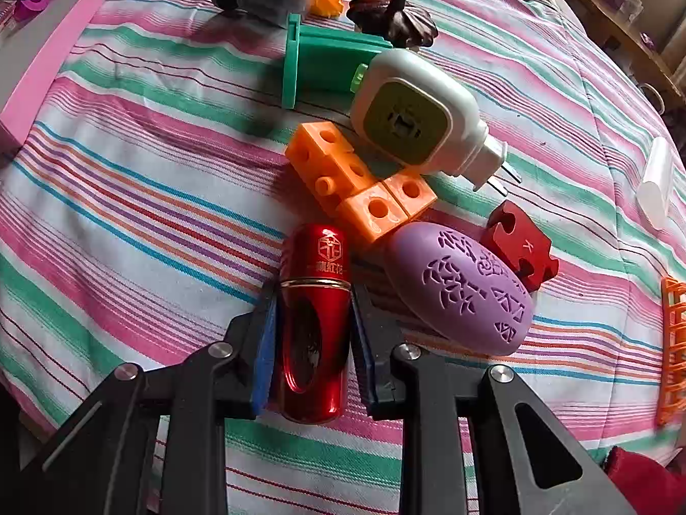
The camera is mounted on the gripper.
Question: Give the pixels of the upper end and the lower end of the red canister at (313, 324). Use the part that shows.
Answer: (318, 224) and (308, 423)

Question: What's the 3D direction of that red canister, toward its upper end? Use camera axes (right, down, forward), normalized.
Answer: [0.01, -0.97, 0.24]

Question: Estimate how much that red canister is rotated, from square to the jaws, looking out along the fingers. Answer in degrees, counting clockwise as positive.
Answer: 3

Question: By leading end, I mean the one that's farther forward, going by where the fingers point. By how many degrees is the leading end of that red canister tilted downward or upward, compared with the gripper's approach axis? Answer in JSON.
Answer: {"direction": "up", "degrees": 52}

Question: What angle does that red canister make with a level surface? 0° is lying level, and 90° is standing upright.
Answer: 2 deg.

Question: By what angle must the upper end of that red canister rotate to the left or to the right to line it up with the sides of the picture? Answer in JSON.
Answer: {"turn": "left", "degrees": 3}

